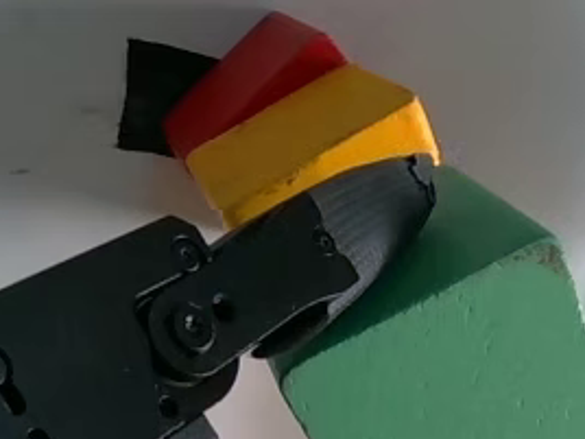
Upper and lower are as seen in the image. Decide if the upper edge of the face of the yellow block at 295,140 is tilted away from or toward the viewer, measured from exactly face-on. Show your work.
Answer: Normal (right, down, forward): (-0.41, -0.83, -0.38)
Result: Away from the viewer.
